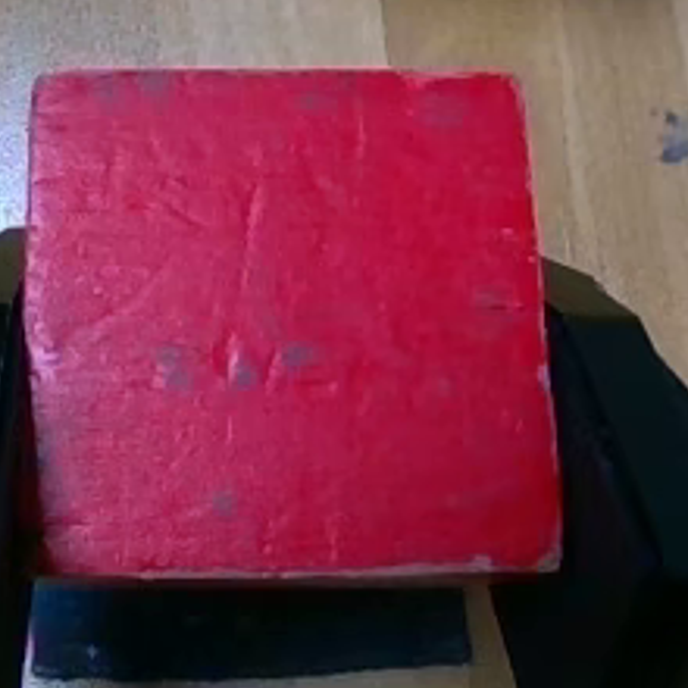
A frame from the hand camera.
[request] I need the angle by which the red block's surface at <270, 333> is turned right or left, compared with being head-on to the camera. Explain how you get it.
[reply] Normal (right, down, forward): x=0.15, y=-0.17, z=-0.97
Result: right by 5 degrees
